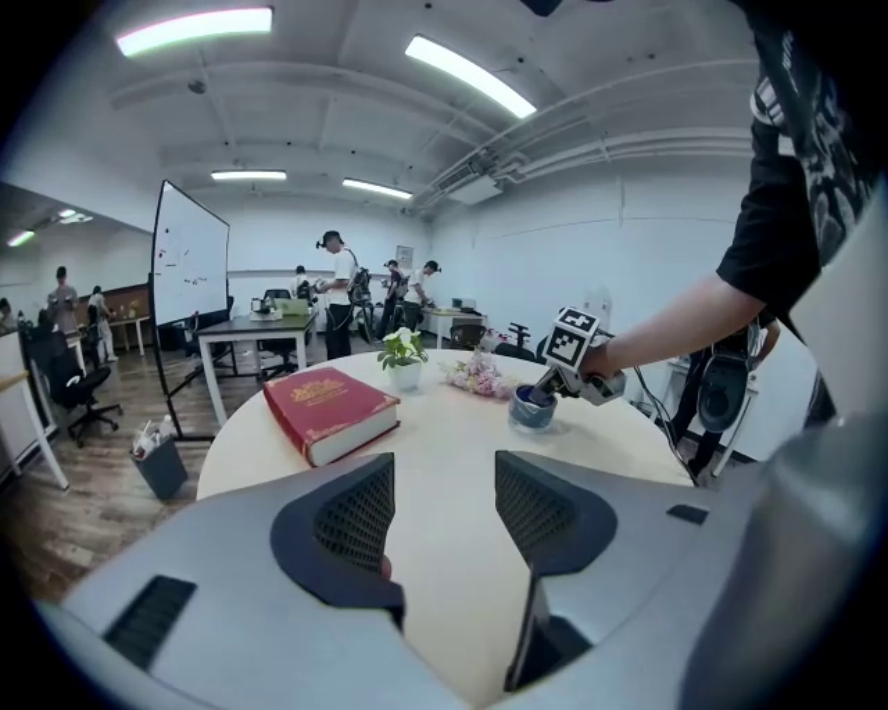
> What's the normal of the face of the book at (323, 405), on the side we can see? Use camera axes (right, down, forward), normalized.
x=0.04, y=-0.96, z=-0.29
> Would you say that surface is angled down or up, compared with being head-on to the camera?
Up.
